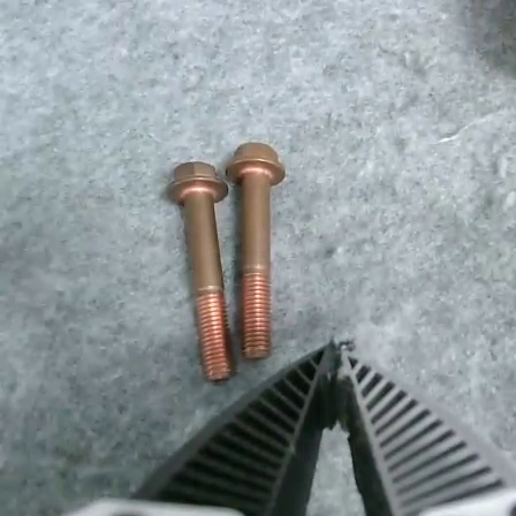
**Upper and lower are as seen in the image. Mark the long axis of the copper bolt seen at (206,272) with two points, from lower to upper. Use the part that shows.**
(218,381) and (194,161)

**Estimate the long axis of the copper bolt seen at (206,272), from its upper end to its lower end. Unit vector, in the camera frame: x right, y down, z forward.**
x=0.13, y=0.93, z=-0.36

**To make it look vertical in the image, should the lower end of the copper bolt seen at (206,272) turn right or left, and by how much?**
Turn it left by 6°.

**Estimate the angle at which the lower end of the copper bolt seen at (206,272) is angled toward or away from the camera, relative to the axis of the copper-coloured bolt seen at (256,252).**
Toward the camera by 3°.

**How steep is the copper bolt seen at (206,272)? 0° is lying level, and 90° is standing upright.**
4°.

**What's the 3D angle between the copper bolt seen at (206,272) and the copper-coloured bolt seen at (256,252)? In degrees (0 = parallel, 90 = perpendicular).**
7°.

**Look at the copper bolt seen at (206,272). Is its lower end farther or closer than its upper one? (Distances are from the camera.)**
Closer.

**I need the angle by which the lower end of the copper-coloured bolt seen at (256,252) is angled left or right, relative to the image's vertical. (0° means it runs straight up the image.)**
0°.

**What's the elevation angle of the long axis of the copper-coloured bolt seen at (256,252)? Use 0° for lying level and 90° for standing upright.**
5°.

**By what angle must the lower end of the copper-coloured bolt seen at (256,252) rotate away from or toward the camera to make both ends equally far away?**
Turn it away from the camera by 21°.

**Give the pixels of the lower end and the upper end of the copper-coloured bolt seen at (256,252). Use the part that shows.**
(256,358) and (255,143)

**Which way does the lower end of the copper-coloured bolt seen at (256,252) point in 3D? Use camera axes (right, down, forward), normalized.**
x=0.00, y=0.94, z=-0.33

